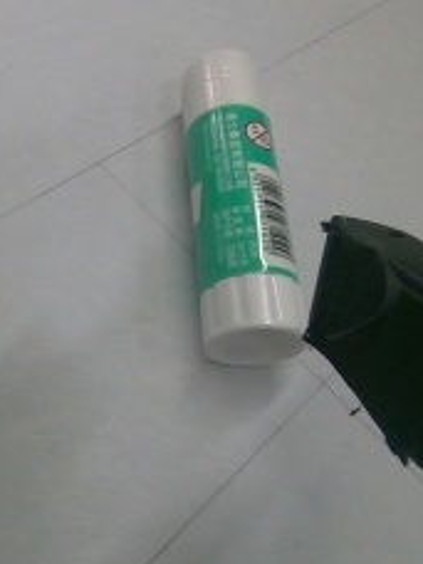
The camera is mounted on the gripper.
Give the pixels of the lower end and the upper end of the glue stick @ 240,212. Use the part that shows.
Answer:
258,365 and 219,50
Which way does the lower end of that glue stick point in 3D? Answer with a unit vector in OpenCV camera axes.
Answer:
(0.07, 0.87, -0.49)
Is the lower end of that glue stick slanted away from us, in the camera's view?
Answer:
No.
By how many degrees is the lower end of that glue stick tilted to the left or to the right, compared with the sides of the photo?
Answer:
Right by 7°.
